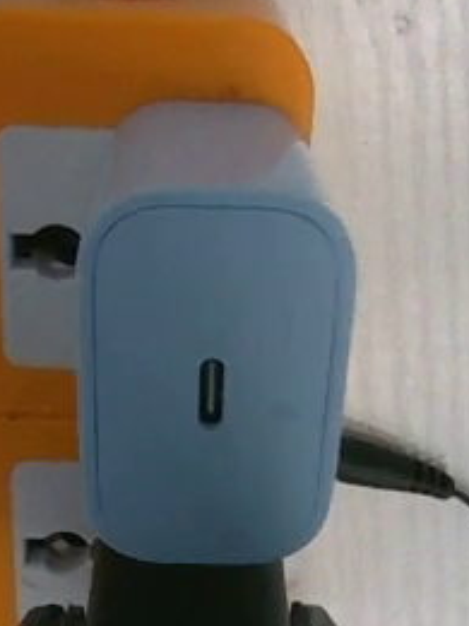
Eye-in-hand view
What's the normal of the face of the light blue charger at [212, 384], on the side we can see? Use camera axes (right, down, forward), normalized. (0.03, 0.27, -0.96)
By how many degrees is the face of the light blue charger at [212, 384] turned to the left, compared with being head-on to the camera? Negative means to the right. -1
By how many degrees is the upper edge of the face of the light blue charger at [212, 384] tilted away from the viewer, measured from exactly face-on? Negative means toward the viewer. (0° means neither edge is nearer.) -19
